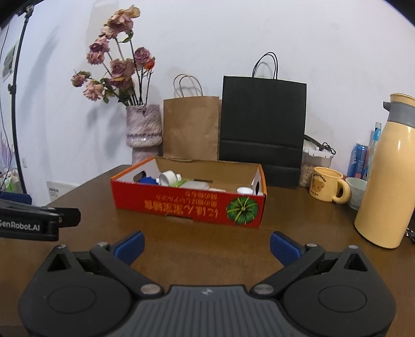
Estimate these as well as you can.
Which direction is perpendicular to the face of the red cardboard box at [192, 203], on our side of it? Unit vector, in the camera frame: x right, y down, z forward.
x=-0.20, y=0.33, z=-0.92

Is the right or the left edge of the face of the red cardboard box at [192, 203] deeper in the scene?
Left

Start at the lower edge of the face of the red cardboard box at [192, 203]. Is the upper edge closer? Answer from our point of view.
Yes

